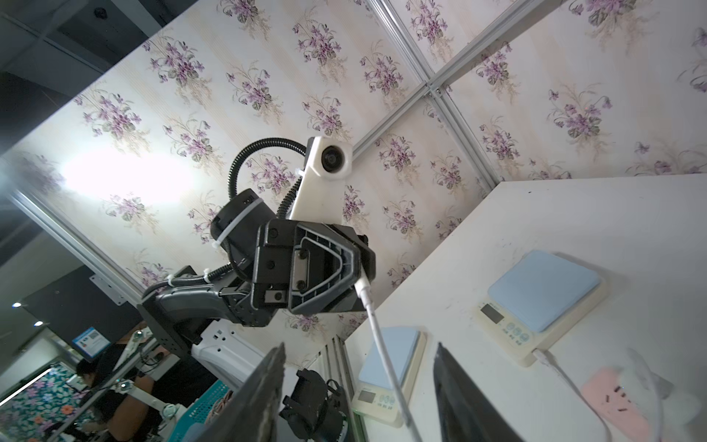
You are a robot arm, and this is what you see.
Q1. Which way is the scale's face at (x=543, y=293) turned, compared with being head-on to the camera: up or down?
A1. up

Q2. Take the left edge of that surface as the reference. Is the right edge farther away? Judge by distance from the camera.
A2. no

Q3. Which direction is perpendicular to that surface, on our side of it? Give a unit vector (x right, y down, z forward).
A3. [-0.67, -0.72, -0.19]

